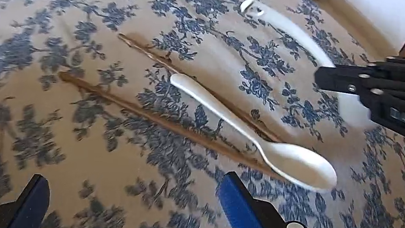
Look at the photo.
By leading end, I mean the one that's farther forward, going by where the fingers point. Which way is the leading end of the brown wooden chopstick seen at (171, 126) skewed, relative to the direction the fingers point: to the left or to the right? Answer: Left
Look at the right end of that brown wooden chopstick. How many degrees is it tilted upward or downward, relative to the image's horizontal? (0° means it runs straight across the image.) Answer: Down by 25 deg
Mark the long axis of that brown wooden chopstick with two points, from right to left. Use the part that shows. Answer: (284, 178) and (58, 73)
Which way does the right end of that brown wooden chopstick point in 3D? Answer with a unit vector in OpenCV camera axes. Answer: (0.91, 0.41, -0.04)
